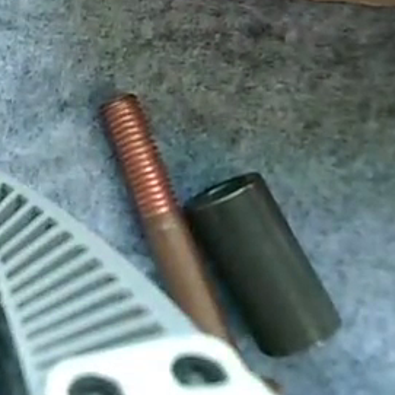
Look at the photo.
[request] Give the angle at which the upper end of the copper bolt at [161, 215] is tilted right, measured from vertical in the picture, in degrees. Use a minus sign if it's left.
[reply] -22
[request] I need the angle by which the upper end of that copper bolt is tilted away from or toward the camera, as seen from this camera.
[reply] toward by 5 degrees
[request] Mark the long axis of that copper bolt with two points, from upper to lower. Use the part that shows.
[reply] [114, 98] and [213, 348]
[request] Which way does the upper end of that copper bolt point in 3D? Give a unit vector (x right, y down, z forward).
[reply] x=-0.34, y=-0.94, z=-0.08
